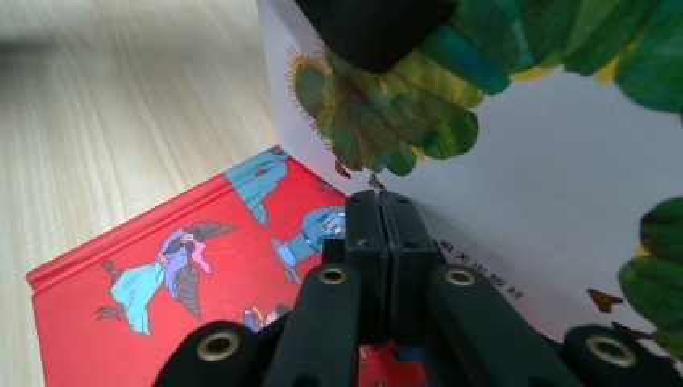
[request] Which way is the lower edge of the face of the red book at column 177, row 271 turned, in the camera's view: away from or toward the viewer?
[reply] toward the viewer
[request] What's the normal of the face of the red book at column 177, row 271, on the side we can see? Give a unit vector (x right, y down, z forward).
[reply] x=-0.05, y=-0.54, z=-0.84
